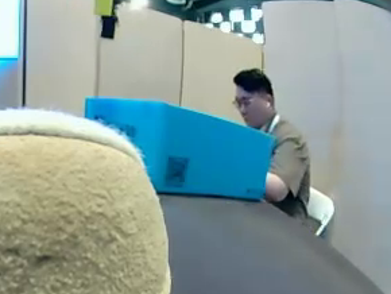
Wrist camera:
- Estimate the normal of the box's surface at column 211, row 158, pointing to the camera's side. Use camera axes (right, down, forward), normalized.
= x=0.63, y=0.19, z=-0.75
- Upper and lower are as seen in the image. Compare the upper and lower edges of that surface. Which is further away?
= The lower edge.
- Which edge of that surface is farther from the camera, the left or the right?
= The right edge.
